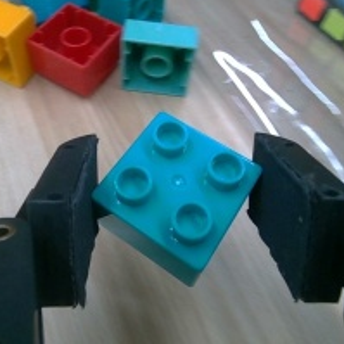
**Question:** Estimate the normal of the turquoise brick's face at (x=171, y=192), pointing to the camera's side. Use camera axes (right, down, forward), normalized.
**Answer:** [0.10, -0.40, -0.91]

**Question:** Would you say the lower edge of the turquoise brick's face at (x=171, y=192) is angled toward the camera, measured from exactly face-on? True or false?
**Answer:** true

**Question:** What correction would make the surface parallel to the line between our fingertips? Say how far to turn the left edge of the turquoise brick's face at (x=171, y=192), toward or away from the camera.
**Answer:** turn it away from the camera by 2 deg

